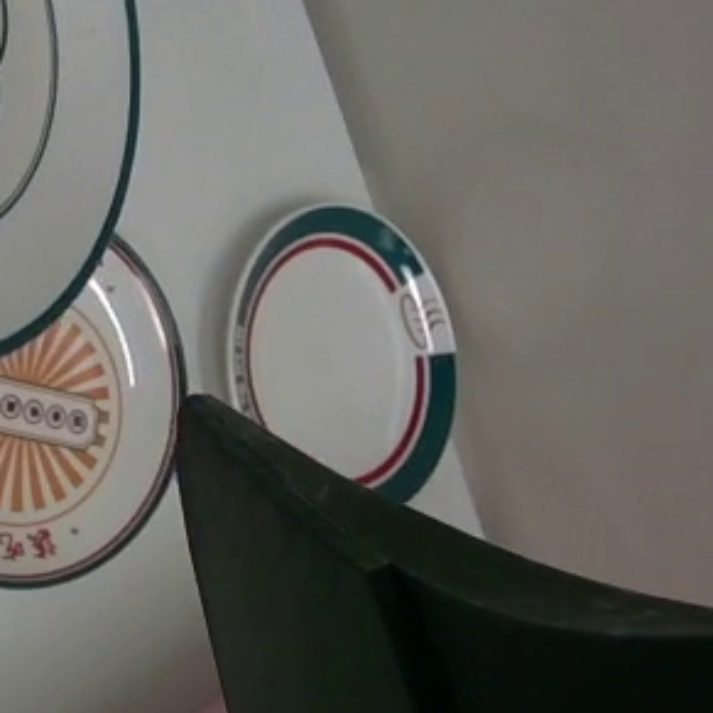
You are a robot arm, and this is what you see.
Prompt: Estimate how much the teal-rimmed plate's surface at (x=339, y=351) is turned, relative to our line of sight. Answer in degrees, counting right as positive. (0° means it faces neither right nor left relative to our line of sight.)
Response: 46

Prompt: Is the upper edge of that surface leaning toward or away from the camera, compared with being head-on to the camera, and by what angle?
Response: away from the camera by 4°

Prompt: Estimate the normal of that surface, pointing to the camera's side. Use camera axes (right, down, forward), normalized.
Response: x=0.73, y=-0.04, z=-0.68

